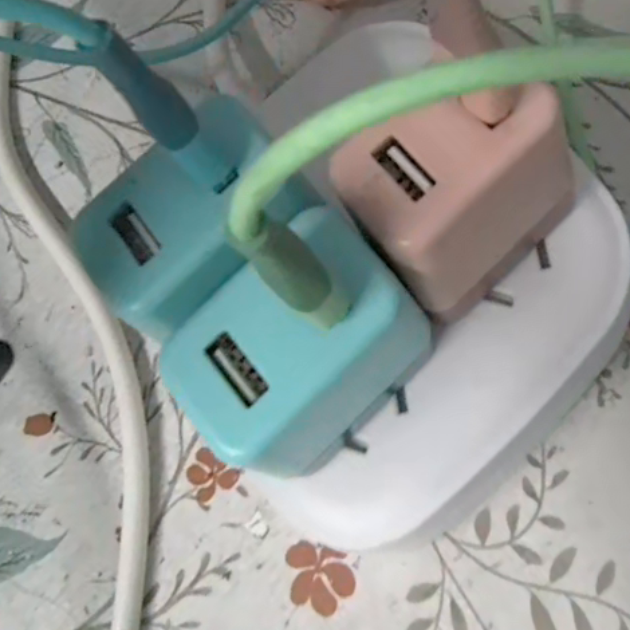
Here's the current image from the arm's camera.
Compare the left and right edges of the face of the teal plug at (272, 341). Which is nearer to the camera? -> Right
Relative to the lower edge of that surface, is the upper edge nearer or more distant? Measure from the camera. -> More distant
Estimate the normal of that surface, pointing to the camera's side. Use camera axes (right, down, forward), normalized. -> x=-0.26, y=-0.17, z=-0.95
